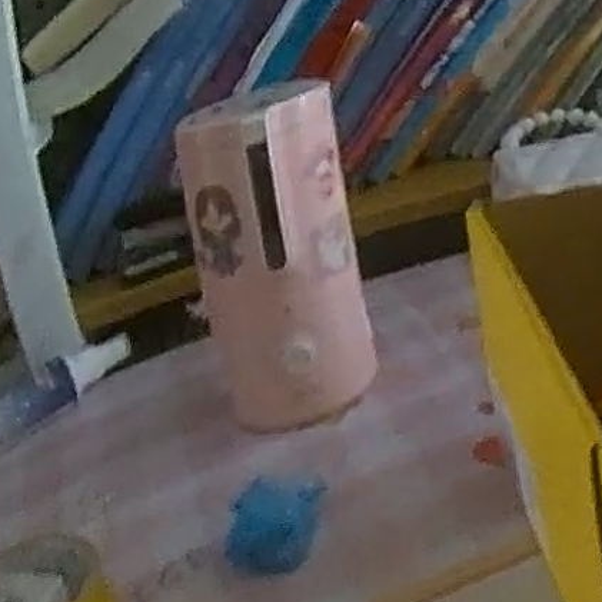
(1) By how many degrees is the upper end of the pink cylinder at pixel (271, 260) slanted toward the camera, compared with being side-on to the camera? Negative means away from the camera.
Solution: 17
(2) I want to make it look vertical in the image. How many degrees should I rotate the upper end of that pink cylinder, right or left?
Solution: turn it 10 degrees right
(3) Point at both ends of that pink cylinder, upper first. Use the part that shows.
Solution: (247, 93) and (306, 425)
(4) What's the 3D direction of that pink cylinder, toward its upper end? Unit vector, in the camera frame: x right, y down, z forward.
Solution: x=-0.22, y=-0.92, z=-0.32
